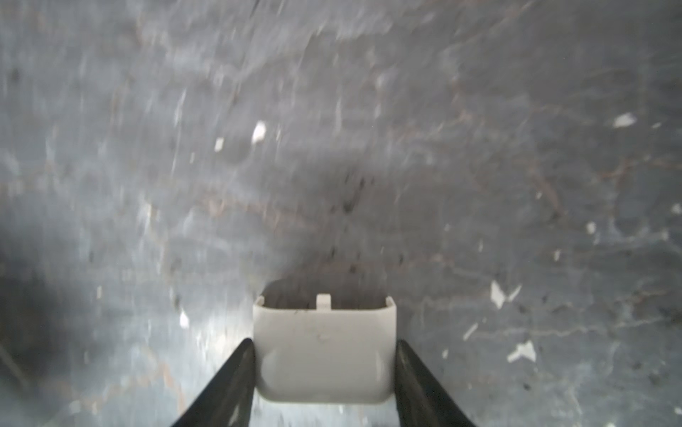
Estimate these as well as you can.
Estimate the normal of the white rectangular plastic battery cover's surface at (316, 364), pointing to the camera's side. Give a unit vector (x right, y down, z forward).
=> x=0.05, y=-0.07, z=-1.00
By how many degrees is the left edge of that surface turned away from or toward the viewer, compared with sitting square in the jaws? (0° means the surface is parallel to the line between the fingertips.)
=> away by 1°
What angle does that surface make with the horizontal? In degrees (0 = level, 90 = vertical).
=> 8°
